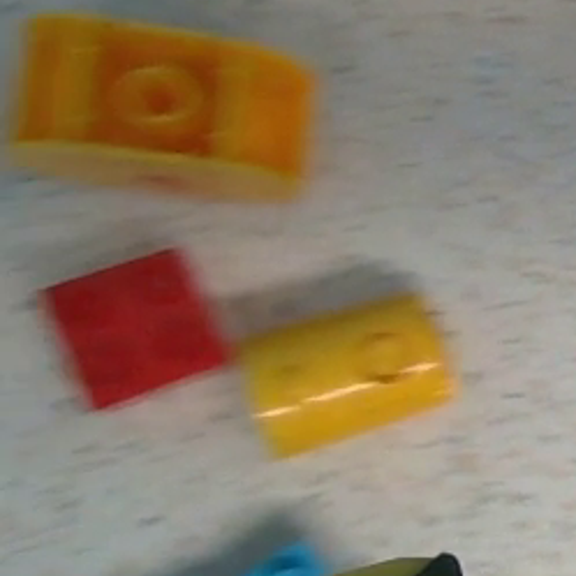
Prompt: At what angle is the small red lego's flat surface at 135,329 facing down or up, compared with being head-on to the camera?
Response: 6 degrees up

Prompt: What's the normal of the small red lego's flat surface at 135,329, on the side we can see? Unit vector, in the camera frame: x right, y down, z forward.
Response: [0.02, -0.13, -0.99]

